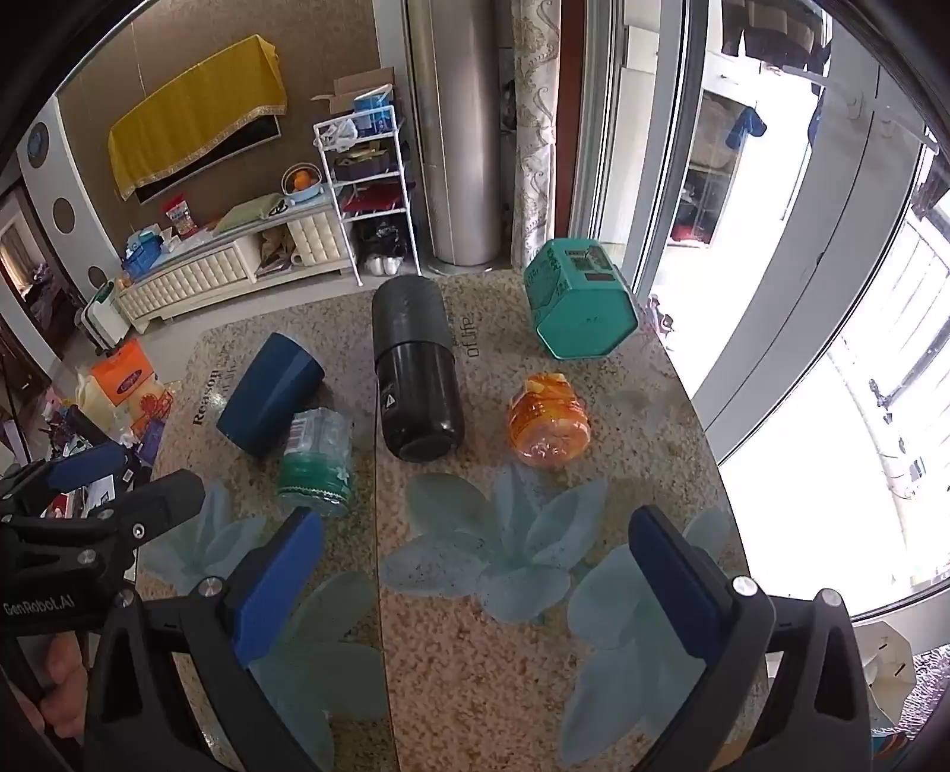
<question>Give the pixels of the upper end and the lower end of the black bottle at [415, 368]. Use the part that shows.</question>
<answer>[409, 275] and [424, 461]</answer>
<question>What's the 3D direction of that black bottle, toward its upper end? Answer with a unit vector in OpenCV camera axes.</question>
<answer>x=-0.15, y=-0.86, z=0.49</answer>
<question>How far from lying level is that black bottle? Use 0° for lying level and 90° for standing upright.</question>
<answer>7°</answer>
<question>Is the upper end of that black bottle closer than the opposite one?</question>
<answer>no</answer>
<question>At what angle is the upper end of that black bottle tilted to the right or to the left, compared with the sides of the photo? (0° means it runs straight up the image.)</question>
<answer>5° left</answer>
